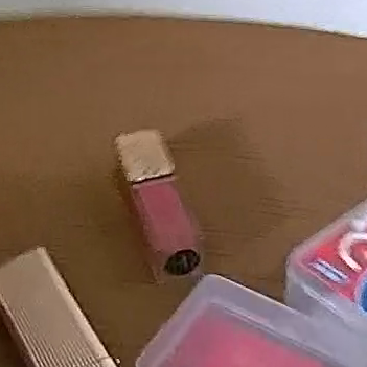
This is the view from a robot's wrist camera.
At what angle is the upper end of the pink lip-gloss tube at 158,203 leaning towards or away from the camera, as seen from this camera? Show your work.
Ends: upper 135,130; lower 182,277
Axis, lower to upper (right, down, forward): (-0.24, -0.65, 0.72)
Result: Away by 46°.

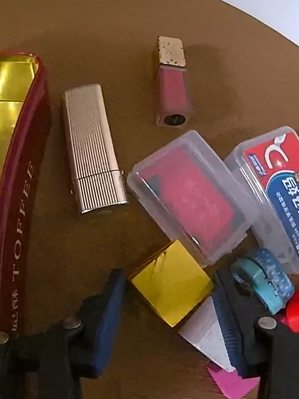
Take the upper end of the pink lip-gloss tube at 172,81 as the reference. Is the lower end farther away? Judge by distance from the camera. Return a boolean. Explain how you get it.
Ends: lower 175,127; upper 169,35
Axis, upper to lower (right, down, forward): (0.02, 0.97, -0.23)
Result: False

